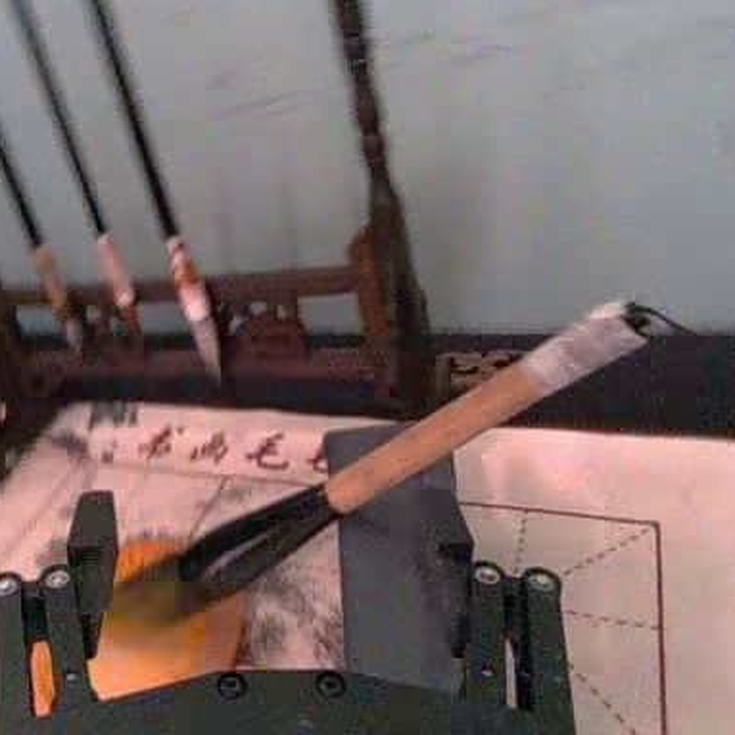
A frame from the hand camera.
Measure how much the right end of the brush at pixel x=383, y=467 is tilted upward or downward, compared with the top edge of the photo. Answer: Up by 31 degrees.
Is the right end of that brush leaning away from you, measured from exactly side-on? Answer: No.
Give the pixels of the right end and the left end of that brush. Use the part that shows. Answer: x=654, y=303 and x=118, y=624
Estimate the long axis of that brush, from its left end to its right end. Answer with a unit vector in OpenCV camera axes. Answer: [0.76, -0.53, -0.39]
